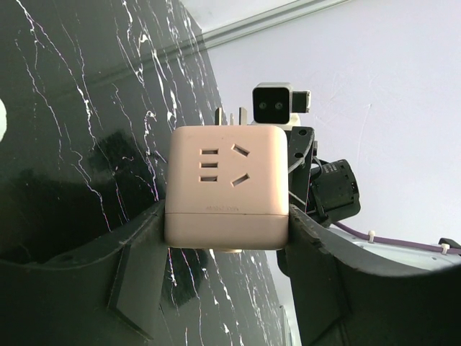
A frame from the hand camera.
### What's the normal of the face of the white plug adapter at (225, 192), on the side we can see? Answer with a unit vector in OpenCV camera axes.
x=-0.05, y=-0.30, z=-0.95

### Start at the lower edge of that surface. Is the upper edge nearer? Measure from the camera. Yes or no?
no

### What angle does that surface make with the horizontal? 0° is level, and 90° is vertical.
78°

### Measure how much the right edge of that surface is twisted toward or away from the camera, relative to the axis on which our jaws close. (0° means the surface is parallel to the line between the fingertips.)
toward by 3°

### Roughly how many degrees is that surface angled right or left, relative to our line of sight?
left by 4°

